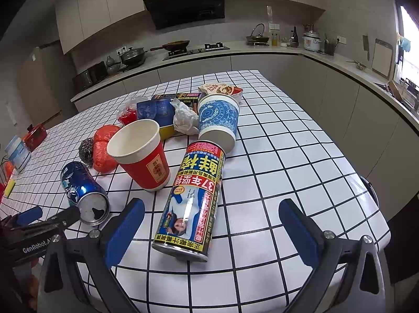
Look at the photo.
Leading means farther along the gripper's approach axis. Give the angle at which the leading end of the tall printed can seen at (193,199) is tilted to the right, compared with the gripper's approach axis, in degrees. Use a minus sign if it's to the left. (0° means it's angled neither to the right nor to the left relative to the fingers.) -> 12
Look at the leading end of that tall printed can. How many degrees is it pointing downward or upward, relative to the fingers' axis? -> up by 30°
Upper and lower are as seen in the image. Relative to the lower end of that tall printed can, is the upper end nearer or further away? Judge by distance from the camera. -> further away
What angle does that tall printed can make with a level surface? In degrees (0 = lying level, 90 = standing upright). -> 0°
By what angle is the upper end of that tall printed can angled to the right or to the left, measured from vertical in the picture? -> right by 15°
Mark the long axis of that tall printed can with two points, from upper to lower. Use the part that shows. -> (209,141) and (178,257)
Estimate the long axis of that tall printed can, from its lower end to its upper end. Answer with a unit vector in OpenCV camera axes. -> (0.18, -0.71, 0.68)
